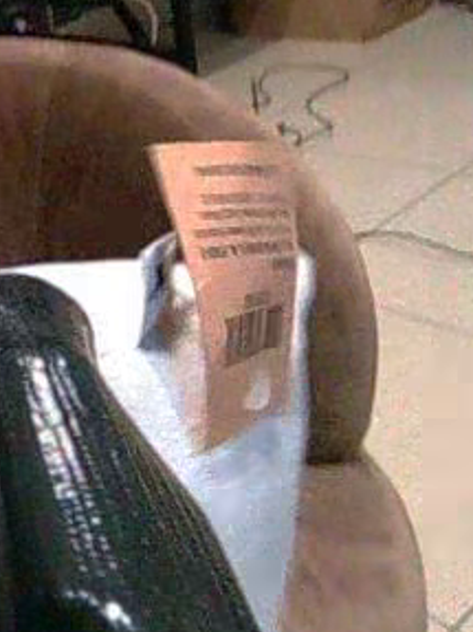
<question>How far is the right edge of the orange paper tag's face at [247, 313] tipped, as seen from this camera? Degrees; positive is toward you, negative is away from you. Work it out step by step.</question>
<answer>Normal (right, down, forward): (0.84, -0.01, -0.55)
Result: -58</answer>
